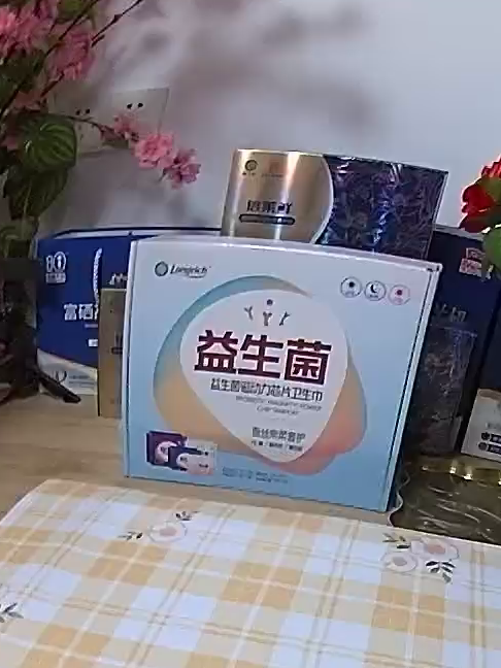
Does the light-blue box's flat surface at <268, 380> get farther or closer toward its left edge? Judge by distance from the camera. farther
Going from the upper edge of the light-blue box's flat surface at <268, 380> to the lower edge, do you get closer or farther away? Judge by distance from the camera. farther away
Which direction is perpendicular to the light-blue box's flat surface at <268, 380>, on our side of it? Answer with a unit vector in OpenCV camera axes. (-0.28, 0.21, -0.94)
